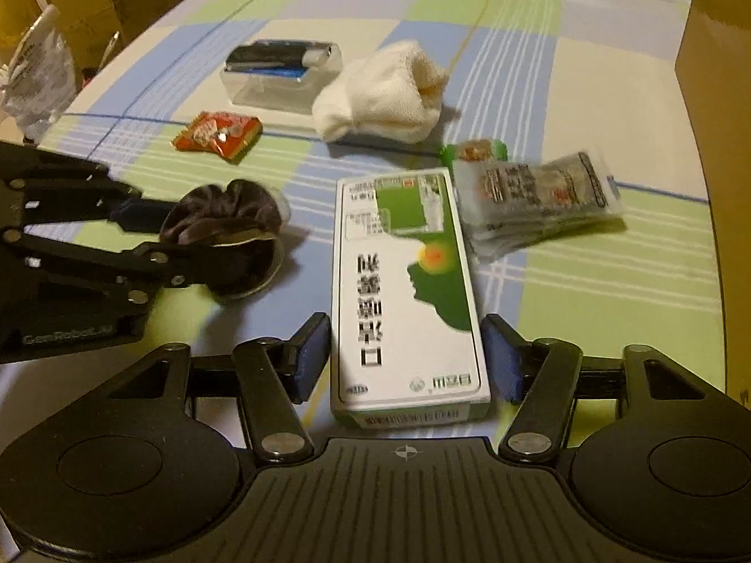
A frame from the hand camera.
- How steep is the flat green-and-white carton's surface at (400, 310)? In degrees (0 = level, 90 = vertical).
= 2 degrees
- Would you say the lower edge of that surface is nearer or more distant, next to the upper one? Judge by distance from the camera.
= nearer
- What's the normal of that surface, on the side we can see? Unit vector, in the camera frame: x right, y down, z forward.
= x=-0.14, y=-0.51, z=-0.85
